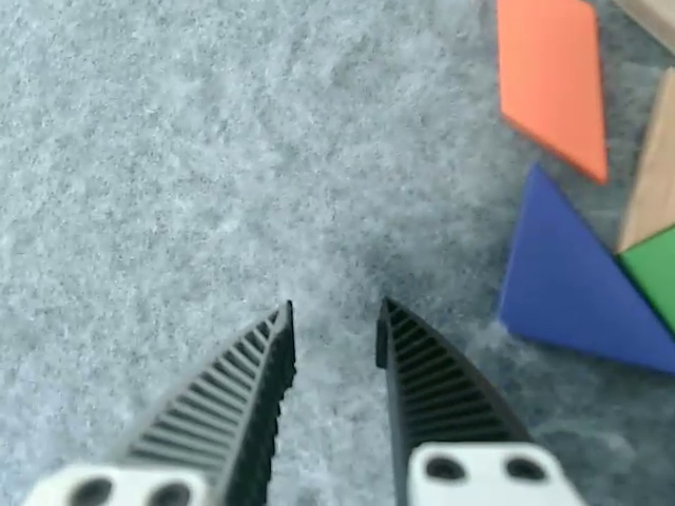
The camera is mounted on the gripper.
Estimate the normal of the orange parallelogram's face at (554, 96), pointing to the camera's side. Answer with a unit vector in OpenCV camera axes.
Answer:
[-0.34, -0.13, -0.93]
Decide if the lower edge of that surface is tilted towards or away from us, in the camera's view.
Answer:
towards us
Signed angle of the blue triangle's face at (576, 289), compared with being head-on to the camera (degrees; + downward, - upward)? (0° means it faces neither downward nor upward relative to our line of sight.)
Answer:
-4
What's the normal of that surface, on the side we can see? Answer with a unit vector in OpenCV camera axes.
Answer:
[-0.36, -0.14, -0.92]
